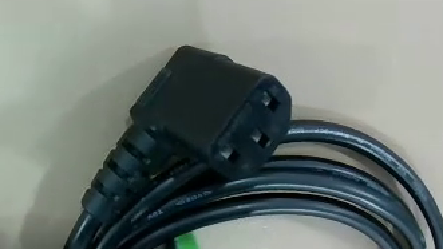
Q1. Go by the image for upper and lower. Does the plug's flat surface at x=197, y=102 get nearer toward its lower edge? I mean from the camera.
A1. Yep

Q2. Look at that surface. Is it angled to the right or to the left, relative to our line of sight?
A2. To the left

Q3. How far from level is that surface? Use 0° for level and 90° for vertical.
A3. 72°

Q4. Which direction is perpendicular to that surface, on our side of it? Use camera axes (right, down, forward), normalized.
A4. (-0.55, -0.48, -0.68)

